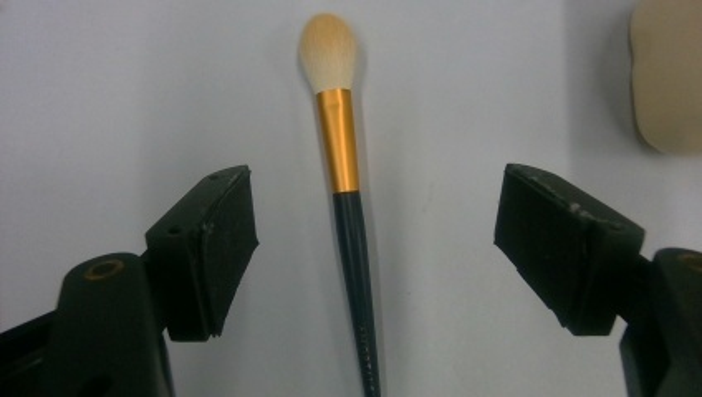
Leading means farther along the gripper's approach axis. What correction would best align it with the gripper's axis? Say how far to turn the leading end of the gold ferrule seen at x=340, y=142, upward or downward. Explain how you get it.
Ends: upper x=332, y=90; lower x=347, y=192
Axis, lower to upper (right, down, forward): [-0.14, -0.99, 0.02]
Fingers: [-0.01, -0.29, 0.96]
Result: turn it 71° downward
